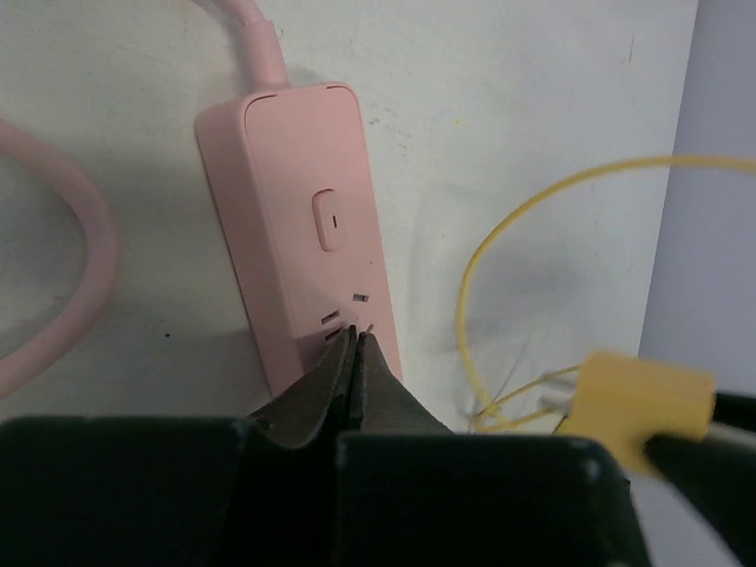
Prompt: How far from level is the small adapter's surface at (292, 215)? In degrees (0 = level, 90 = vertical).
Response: 1 degree

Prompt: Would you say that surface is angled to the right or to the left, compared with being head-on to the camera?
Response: To the right

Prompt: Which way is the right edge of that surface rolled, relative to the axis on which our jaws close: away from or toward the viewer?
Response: Away from the viewer

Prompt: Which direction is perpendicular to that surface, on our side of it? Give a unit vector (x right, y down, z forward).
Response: (0.74, 0.17, -0.66)

